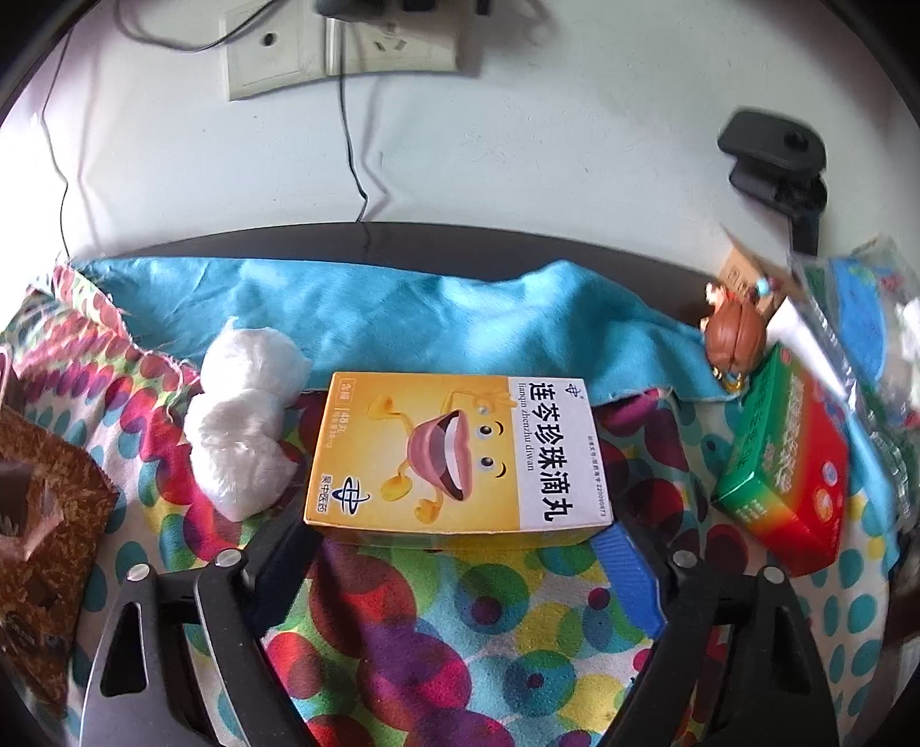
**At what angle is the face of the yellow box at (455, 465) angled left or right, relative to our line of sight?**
right by 1°

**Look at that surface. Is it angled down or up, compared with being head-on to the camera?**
up

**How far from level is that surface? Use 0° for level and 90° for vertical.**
3°

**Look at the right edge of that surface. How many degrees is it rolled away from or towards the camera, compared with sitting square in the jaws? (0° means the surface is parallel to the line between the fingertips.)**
away by 1°

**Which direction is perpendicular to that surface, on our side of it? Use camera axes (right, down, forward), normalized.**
x=0.03, y=-0.61, z=-0.79

